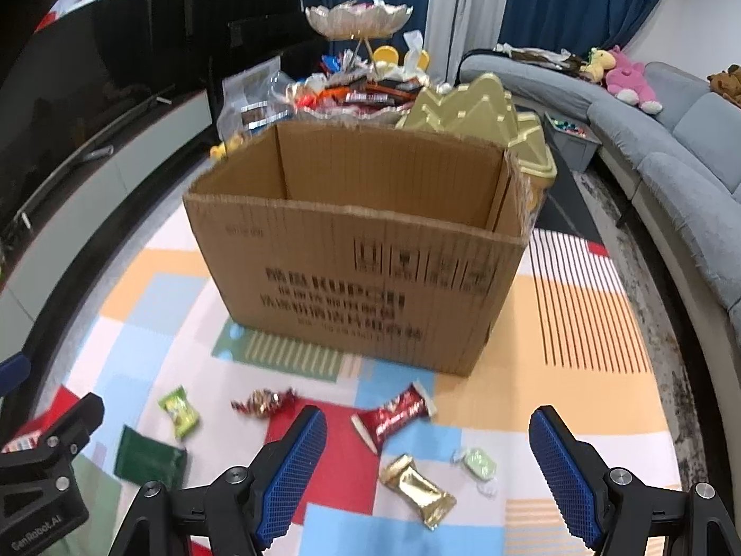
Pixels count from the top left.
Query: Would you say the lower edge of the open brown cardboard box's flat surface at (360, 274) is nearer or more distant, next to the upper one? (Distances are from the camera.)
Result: More distant.
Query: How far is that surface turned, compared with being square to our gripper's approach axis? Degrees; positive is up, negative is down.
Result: -37
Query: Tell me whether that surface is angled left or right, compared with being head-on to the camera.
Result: Left.
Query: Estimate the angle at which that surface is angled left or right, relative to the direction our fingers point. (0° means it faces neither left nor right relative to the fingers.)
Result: 12 degrees left.
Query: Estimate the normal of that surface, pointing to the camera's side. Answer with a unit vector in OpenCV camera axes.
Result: (-0.28, 0.70, -0.66)
